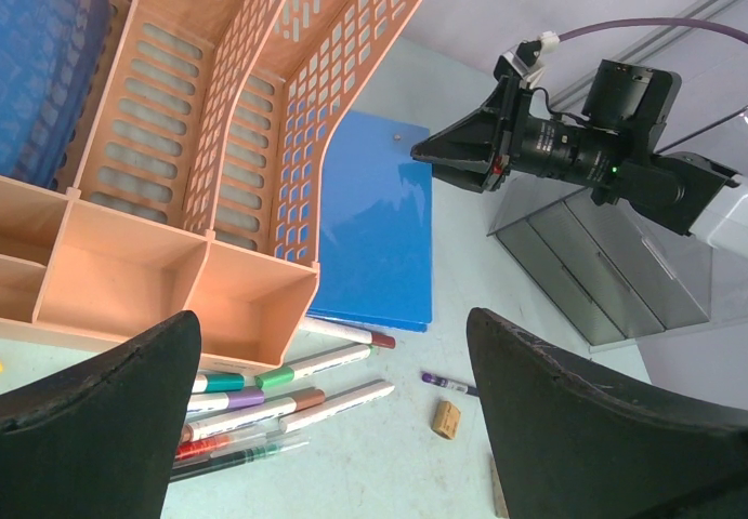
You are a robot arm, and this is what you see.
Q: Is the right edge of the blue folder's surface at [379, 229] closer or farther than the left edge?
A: Farther
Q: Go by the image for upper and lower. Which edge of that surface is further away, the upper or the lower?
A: Upper
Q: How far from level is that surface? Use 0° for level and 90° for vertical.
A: 13°
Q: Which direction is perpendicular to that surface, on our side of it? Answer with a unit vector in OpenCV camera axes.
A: [0.44, -0.33, -0.84]
